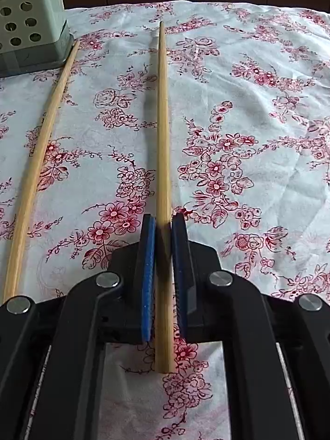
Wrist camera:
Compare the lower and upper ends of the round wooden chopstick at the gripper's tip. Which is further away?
Upper
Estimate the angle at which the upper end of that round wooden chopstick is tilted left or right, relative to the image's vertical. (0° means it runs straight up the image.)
Left by 1°
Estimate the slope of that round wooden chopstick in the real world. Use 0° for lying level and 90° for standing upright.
1°
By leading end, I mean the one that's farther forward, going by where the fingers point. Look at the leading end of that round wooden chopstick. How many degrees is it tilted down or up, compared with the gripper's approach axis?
Up by 35°
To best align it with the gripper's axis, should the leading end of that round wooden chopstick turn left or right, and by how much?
Turn it right by 1°
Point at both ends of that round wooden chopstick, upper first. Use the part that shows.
[162, 21] and [165, 373]
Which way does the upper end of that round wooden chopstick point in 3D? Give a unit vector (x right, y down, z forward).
x=-0.01, y=-0.89, z=0.45
